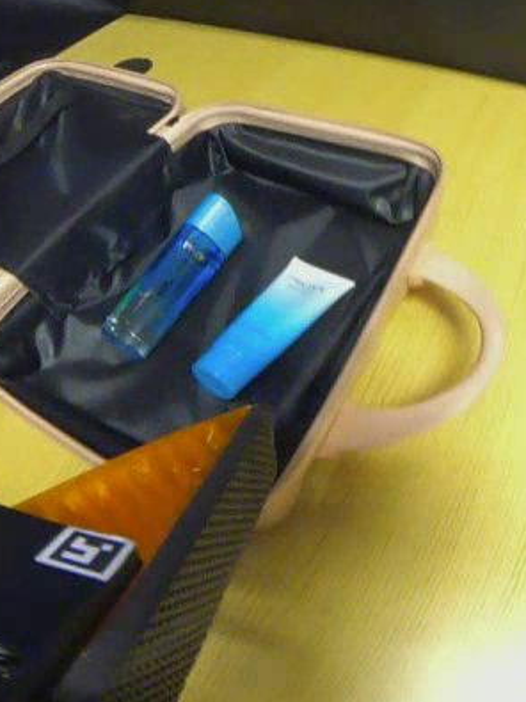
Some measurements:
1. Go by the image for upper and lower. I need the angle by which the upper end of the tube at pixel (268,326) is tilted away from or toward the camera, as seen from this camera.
23° away
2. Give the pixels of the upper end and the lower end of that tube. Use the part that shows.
(330,264) and (207,388)
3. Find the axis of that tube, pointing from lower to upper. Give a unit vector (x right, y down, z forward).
[0.61, -0.71, 0.35]
